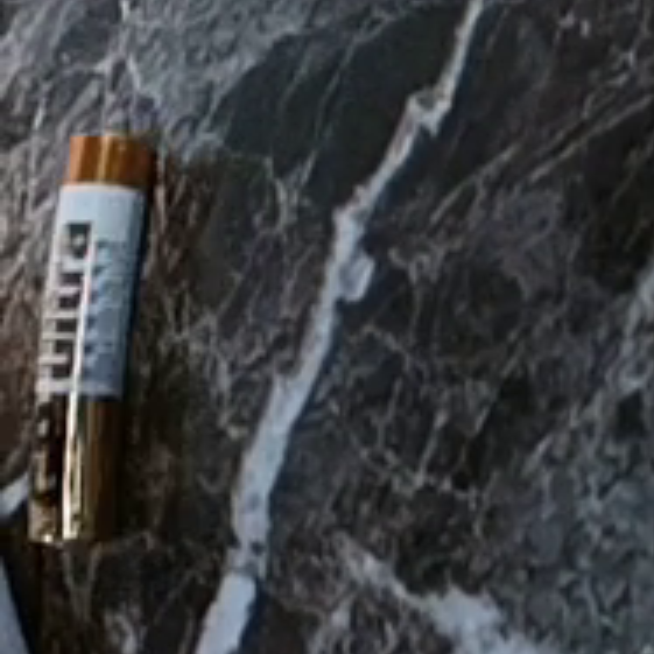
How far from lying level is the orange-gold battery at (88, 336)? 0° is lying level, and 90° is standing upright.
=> 3 deg
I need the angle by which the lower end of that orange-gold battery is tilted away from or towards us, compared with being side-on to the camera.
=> 9 deg towards
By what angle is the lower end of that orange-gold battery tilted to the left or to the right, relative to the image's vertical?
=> 6 deg left
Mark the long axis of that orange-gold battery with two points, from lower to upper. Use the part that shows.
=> (76, 540) and (117, 134)
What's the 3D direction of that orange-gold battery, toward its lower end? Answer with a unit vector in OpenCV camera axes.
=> x=-0.07, y=0.98, z=-0.18
